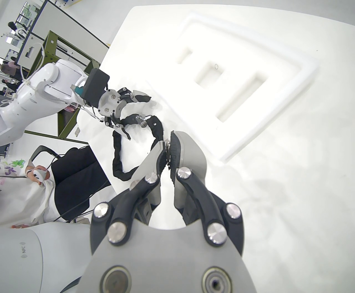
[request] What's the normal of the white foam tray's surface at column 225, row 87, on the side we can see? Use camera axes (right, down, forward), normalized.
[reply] (-0.49, -0.16, -0.86)
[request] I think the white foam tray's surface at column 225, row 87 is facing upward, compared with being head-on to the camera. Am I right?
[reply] Yes
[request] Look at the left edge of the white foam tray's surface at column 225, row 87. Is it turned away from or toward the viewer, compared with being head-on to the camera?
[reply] Away
